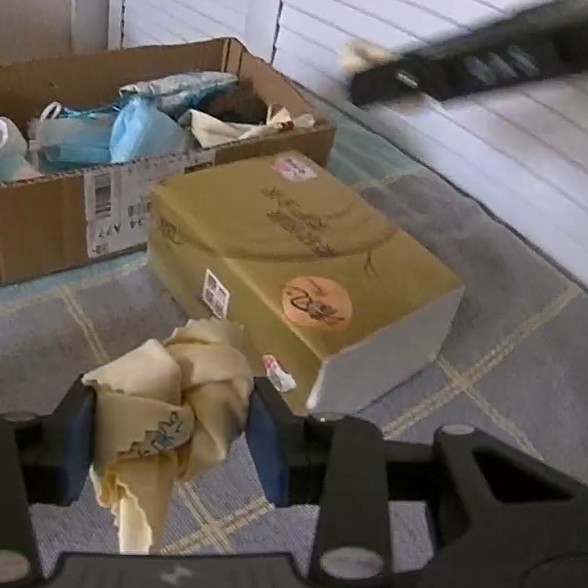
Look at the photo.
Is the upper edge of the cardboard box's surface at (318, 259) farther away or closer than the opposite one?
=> farther away
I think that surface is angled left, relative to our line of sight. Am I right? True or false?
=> false
